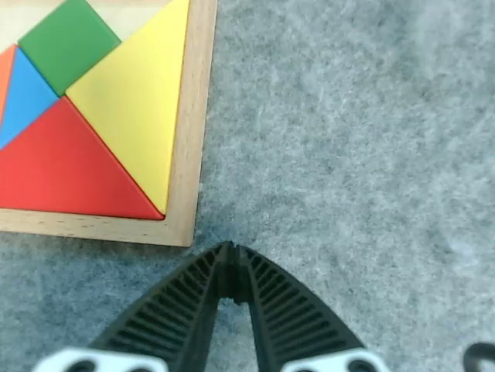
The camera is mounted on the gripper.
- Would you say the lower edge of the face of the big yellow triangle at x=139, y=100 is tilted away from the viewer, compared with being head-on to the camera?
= no
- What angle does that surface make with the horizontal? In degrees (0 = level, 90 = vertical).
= 1°
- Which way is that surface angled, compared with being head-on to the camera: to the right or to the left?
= to the left
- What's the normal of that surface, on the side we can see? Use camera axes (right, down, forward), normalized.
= (-0.10, -0.15, -0.98)
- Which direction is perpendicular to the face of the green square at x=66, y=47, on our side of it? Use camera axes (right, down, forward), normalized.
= (-0.10, -0.17, -0.98)
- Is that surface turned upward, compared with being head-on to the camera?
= yes
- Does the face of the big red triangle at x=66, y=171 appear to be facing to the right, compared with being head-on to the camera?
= no
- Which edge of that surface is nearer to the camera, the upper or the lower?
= the lower edge
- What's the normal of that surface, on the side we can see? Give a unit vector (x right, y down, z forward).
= (-0.13, -0.14, -0.98)
